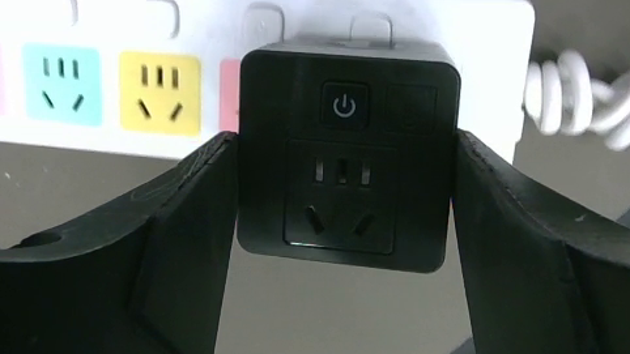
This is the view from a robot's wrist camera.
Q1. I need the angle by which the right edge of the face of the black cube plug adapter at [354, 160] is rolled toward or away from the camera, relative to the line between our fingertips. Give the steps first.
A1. Normal (right, down, forward): [-0.12, 0.28, -0.95]
Line between the fingertips: [1.00, 0.00, -0.07]
Result: Toward by 3 degrees

